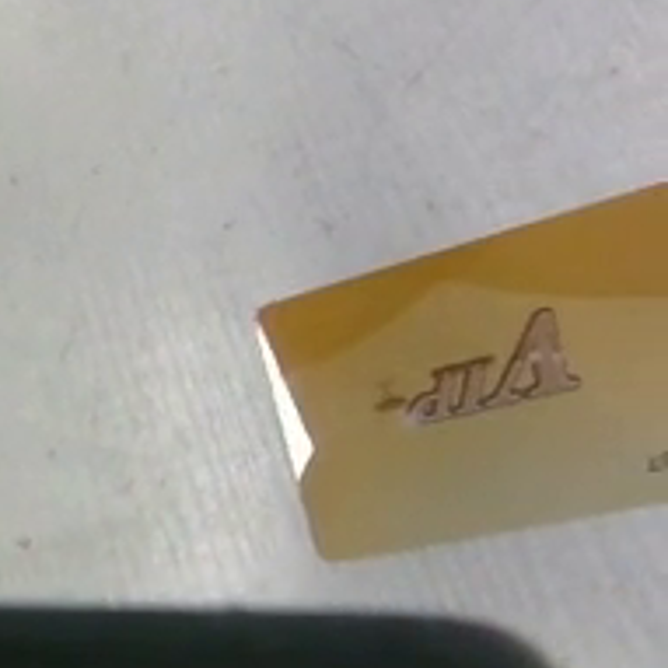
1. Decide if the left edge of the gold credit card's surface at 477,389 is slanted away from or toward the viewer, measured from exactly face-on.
away
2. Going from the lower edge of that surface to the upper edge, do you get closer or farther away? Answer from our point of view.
farther away
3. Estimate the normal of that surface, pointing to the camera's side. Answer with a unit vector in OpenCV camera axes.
x=-0.34, y=-0.24, z=-0.91
